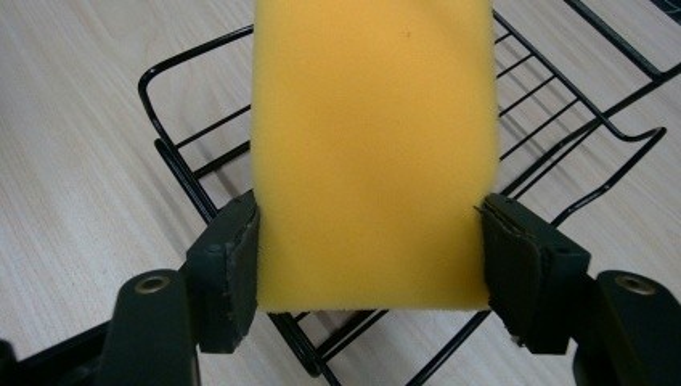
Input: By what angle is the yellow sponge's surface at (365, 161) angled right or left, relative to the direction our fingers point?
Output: Left by 1°
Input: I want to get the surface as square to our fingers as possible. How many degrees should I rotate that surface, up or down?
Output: Turn it down by 21°
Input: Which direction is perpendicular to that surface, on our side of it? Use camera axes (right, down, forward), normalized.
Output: (-0.01, -0.05, -1.00)
